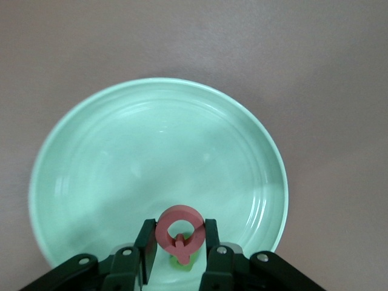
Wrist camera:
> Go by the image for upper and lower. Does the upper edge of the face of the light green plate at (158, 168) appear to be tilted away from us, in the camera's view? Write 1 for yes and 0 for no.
0
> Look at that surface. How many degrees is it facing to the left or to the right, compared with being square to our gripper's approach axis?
to the right by 2 deg
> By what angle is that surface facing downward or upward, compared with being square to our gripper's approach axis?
downward by 4 deg
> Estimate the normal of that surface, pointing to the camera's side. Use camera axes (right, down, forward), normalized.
(0.05, 0.19, -0.98)
